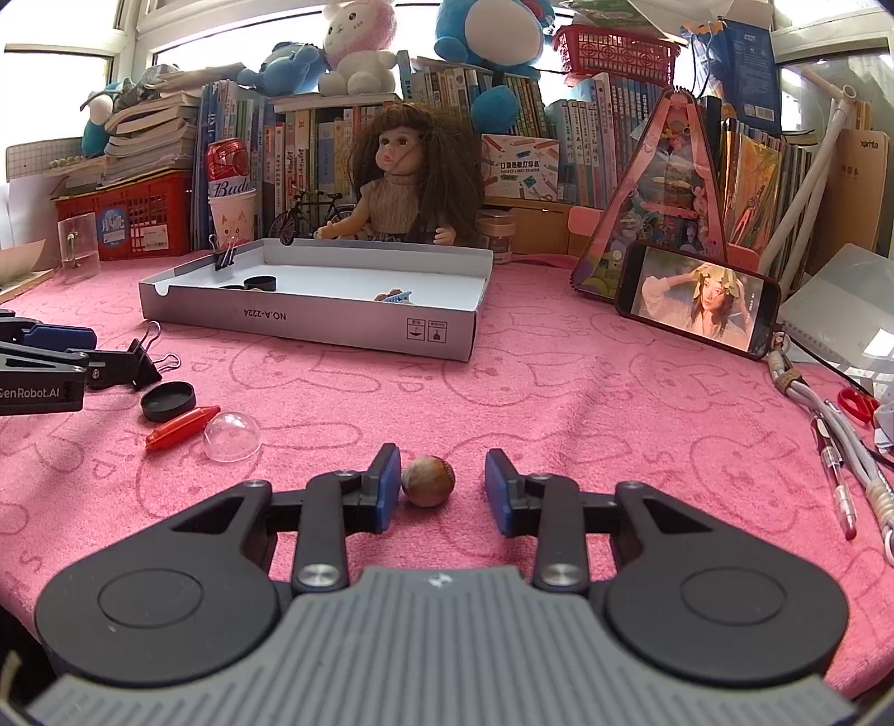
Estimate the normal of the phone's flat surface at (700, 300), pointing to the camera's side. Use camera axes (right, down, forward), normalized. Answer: (-0.58, -0.02, -0.82)
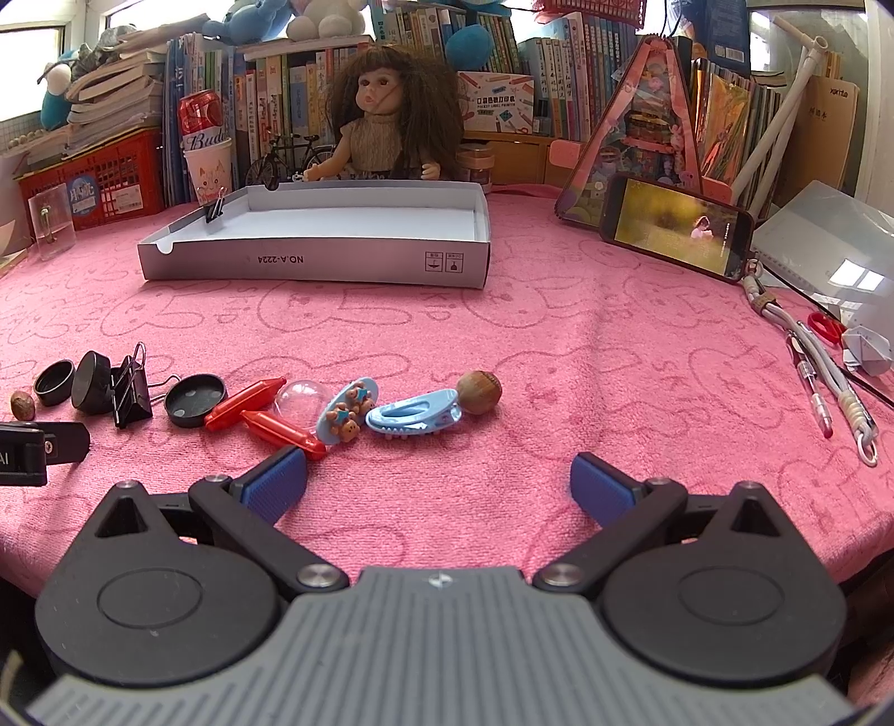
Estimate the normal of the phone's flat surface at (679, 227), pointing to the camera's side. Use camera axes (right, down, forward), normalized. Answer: (-0.49, 0.16, -0.86)
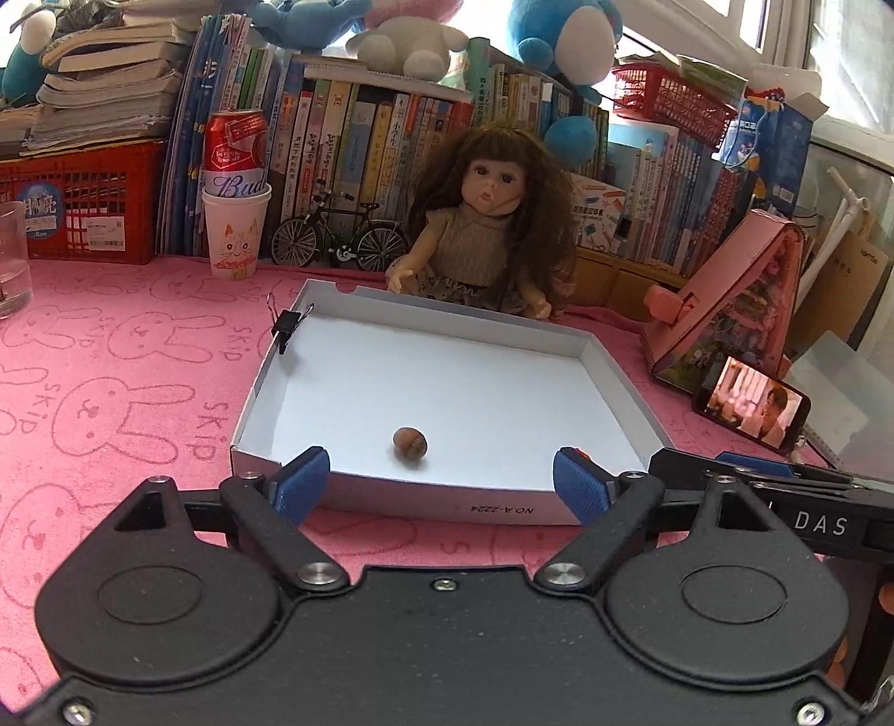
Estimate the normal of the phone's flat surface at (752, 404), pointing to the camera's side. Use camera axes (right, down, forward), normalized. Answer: (-0.29, 0.09, -0.95)
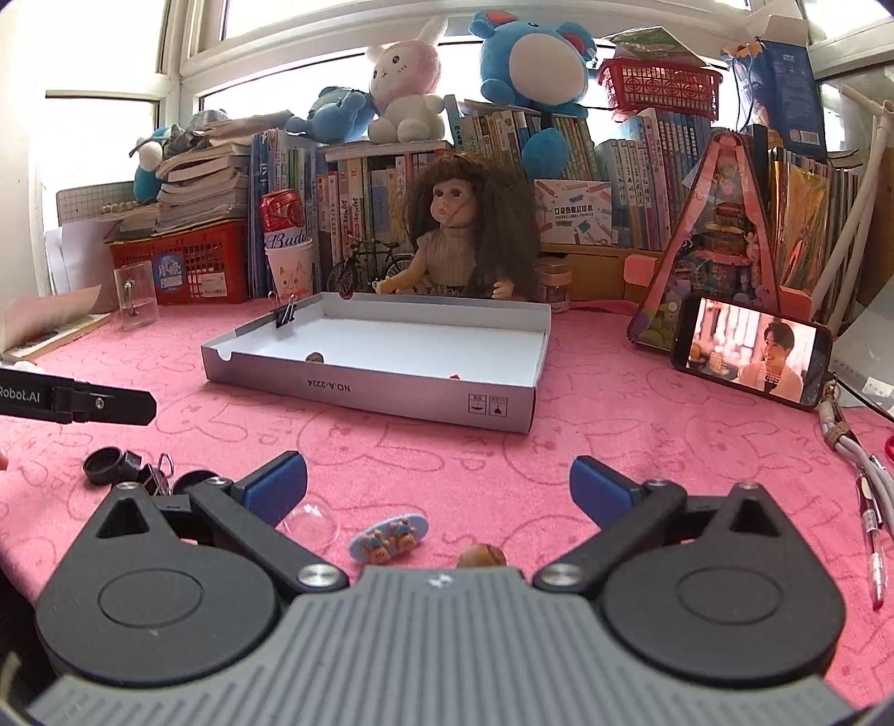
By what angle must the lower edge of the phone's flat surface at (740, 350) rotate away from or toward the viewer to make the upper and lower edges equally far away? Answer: turn it 5° away from the viewer
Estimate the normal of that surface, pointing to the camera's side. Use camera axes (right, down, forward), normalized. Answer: (-0.68, -0.06, -0.73)
